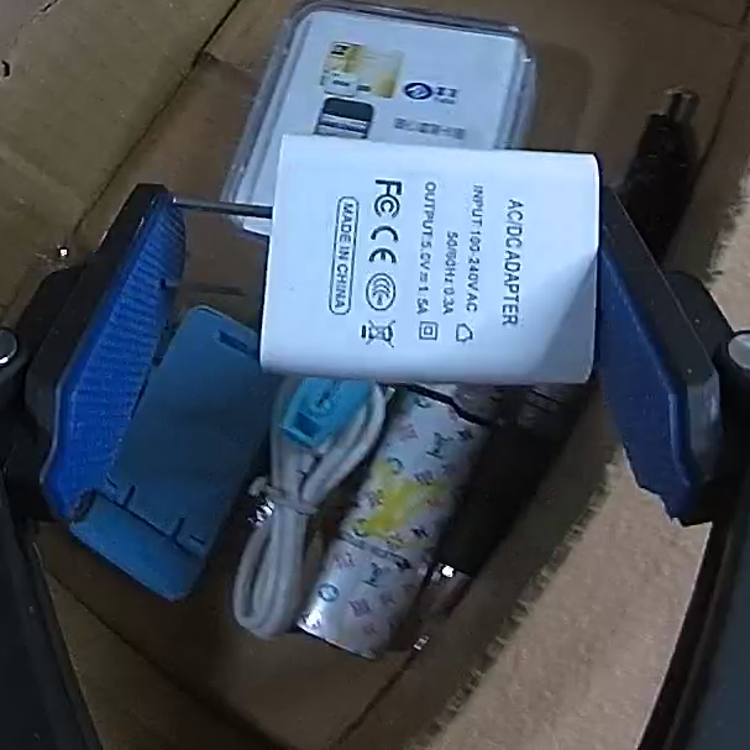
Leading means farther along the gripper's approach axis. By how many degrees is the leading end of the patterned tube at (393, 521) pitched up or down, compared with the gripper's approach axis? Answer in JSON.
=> {"direction": "up", "degrees": 41}
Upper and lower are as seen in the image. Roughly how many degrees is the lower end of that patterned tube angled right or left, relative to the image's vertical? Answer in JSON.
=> {"direction": "left", "degrees": 23}
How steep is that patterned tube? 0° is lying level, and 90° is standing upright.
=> 5 degrees.
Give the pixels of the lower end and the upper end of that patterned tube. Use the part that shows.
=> (336, 648) and (445, 390)
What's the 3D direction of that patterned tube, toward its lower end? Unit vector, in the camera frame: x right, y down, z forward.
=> x=-0.36, y=0.93, z=-0.11
